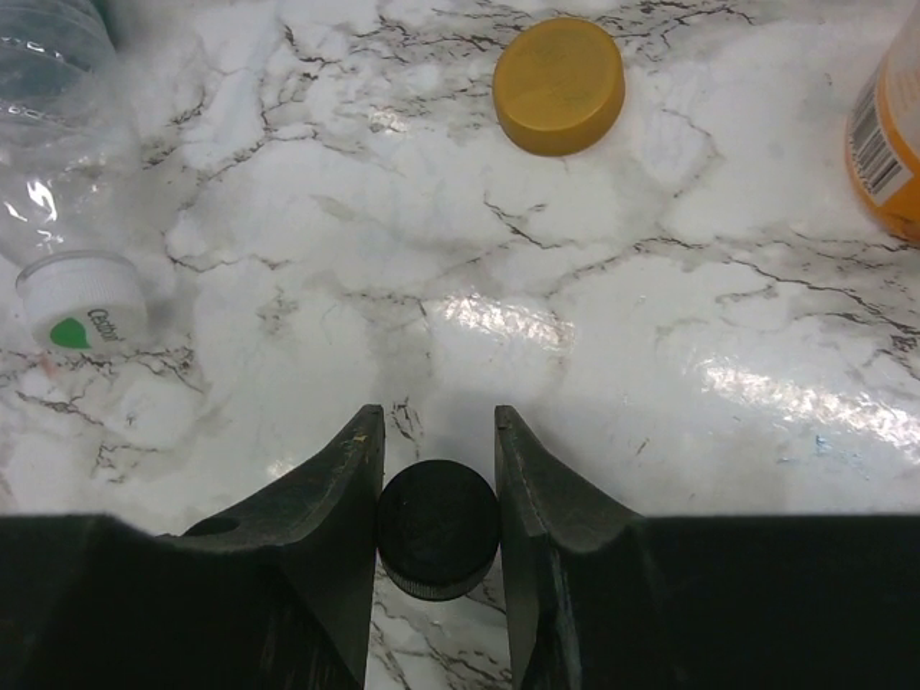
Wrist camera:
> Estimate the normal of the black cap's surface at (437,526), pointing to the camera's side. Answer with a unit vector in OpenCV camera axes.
[0.08, -0.52, -0.85]
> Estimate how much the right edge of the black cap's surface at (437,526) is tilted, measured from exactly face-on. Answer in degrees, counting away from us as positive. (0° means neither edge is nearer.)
2
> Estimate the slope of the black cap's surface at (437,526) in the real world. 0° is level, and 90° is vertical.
30 deg
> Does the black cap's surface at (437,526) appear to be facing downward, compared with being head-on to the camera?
no
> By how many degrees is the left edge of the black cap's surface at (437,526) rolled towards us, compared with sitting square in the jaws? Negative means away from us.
5
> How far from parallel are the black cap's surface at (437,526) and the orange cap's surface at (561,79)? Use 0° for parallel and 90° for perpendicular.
31 deg
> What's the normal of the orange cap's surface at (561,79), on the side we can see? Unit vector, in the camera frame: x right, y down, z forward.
[-0.29, -0.15, -0.94]
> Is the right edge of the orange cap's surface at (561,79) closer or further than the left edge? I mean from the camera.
closer
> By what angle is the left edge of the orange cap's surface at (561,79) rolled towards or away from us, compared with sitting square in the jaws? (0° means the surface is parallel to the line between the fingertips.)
away by 17 deg
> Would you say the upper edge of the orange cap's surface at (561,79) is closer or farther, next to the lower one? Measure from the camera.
farther
